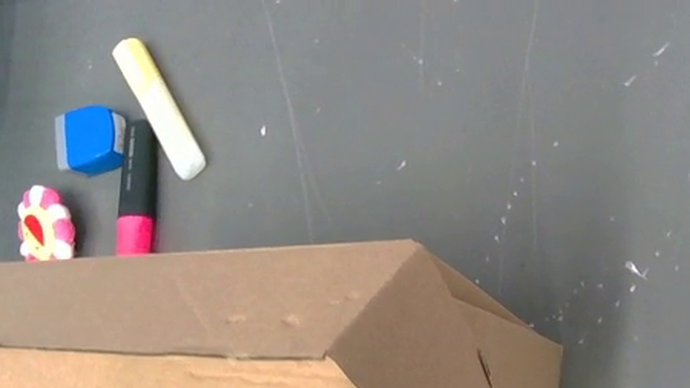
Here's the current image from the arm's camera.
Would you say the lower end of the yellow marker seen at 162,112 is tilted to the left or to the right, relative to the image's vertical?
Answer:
Right
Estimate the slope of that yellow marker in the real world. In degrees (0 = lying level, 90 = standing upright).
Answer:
3°
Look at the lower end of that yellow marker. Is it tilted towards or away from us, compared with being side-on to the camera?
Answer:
Towards
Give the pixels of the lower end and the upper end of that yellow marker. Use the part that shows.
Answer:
196,177 and 122,40
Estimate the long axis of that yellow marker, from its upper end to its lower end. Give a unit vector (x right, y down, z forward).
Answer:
(0.43, 0.76, -0.48)
